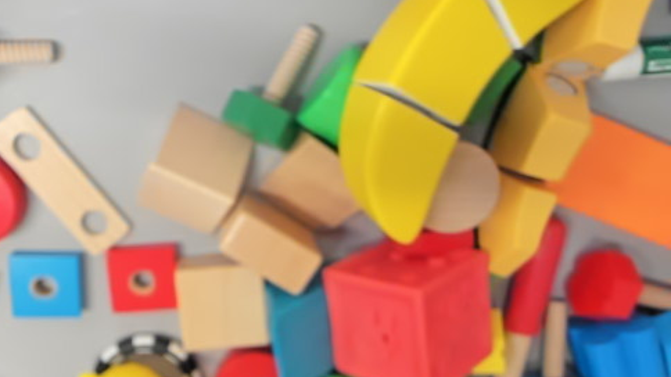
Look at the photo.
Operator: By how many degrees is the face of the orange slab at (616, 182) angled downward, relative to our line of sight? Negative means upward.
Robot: 15
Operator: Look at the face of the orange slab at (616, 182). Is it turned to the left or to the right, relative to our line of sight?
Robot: To the right.
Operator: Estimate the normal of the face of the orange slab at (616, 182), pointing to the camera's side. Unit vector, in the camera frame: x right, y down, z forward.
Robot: x=0.18, y=0.22, z=-0.96
